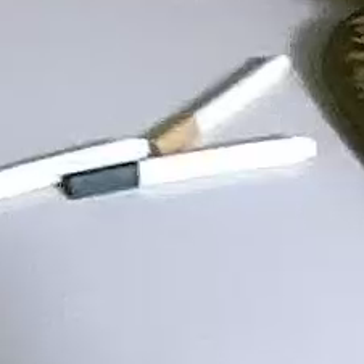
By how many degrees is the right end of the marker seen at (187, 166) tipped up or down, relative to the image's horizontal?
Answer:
Up by 9°
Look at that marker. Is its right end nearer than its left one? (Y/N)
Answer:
N
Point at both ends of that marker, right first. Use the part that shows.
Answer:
(316, 149) and (59, 189)
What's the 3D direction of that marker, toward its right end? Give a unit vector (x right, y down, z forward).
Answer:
(0.86, -0.15, 0.49)
